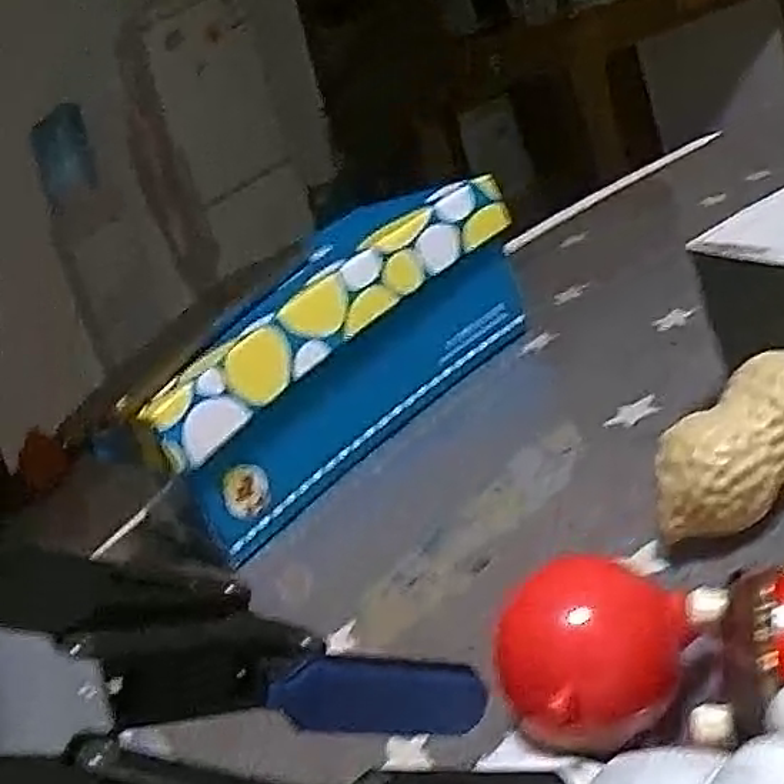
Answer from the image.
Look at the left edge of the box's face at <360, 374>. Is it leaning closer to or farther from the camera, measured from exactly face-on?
Closer

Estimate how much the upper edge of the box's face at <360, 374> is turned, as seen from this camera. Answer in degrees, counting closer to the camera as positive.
7

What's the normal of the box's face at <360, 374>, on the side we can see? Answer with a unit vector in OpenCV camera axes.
(0.53, 0.12, -0.84)

